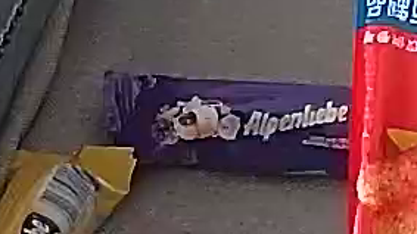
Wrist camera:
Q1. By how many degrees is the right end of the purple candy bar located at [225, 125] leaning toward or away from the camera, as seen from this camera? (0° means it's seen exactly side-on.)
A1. away by 6 deg

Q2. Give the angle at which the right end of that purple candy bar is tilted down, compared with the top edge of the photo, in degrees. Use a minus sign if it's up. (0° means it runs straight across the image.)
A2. 4

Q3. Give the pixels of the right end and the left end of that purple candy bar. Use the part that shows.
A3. [350, 134] and [101, 116]

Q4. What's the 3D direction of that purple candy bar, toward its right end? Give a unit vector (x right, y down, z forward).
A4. [0.99, 0.07, 0.08]

